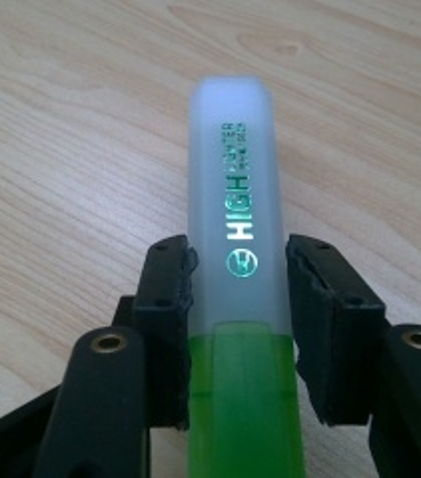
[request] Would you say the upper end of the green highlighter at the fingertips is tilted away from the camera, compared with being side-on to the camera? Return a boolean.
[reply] true
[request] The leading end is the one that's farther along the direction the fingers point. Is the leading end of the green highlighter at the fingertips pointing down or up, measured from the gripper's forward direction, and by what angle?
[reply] up by 44°
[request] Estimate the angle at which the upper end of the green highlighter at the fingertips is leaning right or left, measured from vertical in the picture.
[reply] left by 2°
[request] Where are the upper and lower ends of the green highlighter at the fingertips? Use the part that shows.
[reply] (229, 77) and (245, 477)
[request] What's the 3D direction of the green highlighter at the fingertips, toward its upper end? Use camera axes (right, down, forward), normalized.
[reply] (-0.01, -0.88, 0.47)
